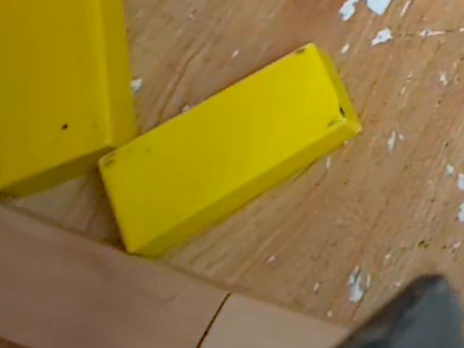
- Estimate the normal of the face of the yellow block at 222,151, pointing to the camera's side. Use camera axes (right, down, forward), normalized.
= [-0.42, -0.17, -0.89]
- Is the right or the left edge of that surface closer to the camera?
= Right.
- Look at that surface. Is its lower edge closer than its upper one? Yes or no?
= Yes.
